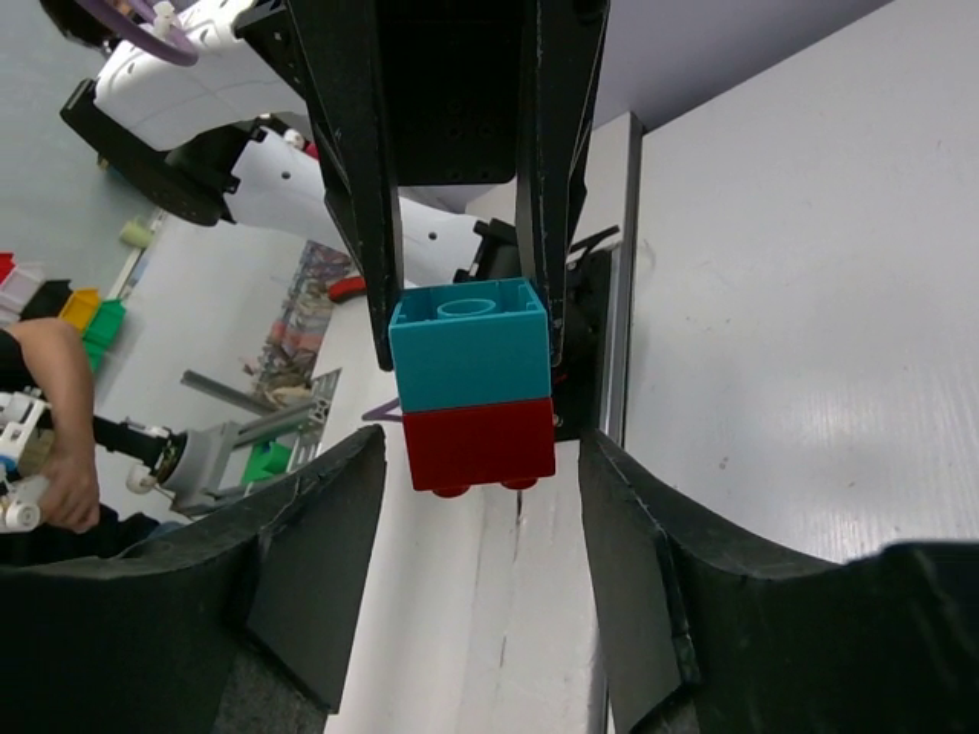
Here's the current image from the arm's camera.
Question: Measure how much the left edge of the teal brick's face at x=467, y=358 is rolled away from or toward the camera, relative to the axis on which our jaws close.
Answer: 3° toward the camera

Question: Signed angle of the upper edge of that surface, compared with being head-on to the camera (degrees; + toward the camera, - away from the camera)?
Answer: 18

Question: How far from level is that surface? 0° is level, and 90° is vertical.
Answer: 67°

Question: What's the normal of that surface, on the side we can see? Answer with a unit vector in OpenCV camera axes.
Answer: [0.02, 0.32, -0.95]

